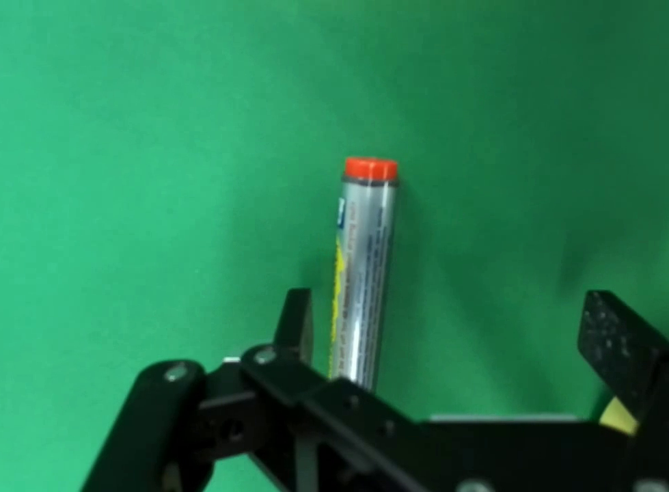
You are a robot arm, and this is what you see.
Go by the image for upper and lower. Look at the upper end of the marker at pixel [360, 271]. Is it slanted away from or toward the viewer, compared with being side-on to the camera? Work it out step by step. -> Ends: upper [371, 157]; lower [349, 387]
Axis, lower to upper (right, down, forward): x=0.08, y=-0.96, z=-0.26
Result: Toward
